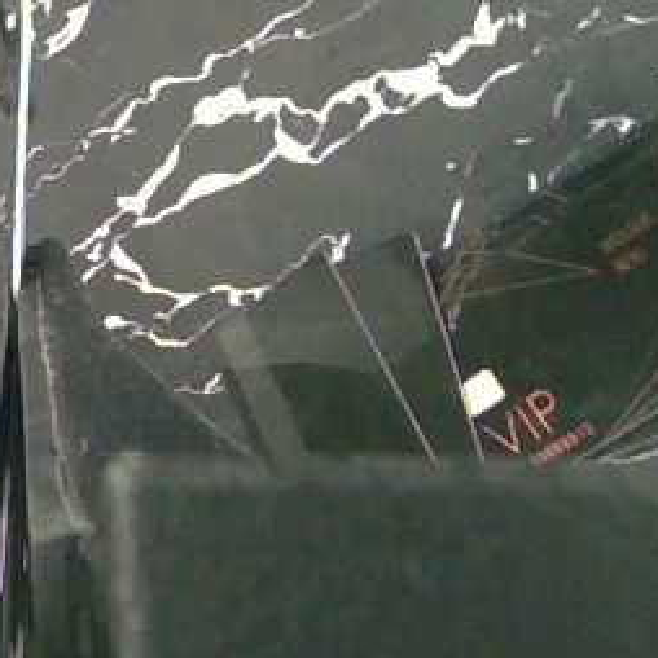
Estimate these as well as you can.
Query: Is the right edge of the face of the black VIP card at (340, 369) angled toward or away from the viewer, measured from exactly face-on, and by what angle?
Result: toward by 29°
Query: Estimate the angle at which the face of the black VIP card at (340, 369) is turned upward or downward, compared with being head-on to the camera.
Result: up by 11°
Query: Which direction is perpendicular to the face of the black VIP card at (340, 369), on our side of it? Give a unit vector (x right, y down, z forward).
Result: x=-0.49, y=-0.19, z=-0.85
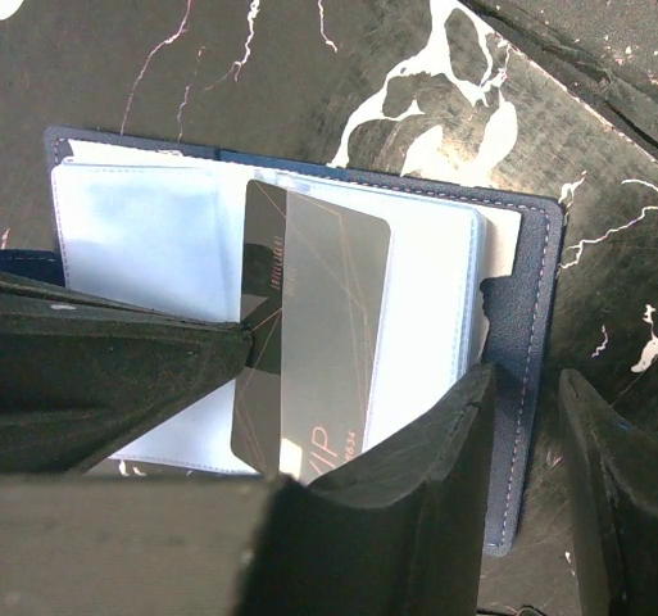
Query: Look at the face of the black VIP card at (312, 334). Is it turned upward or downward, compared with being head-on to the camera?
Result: down
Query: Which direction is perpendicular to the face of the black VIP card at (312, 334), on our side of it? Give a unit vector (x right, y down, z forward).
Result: x=-0.53, y=0.19, z=-0.82
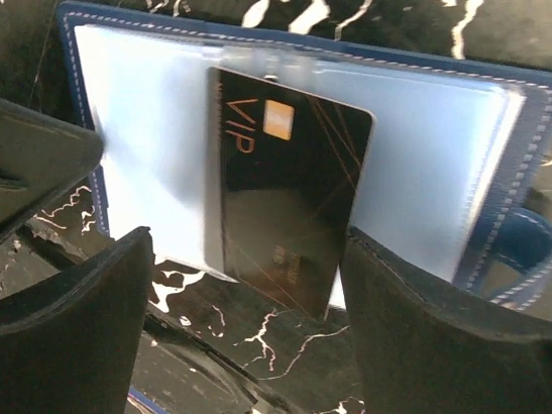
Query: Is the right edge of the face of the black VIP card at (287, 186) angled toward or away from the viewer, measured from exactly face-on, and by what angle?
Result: toward by 19°
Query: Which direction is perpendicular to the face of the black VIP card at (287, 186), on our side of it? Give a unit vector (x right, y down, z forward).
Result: x=-0.32, y=0.48, z=-0.82
